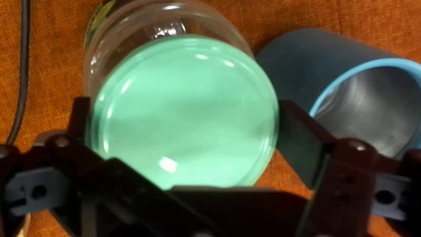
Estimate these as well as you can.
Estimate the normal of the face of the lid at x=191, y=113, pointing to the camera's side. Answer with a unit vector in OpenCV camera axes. x=0.29, y=0.34, z=-0.90
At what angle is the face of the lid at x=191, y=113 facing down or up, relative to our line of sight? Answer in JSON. {"direction": "down", "degrees": 20}
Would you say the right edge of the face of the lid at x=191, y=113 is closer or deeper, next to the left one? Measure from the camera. deeper
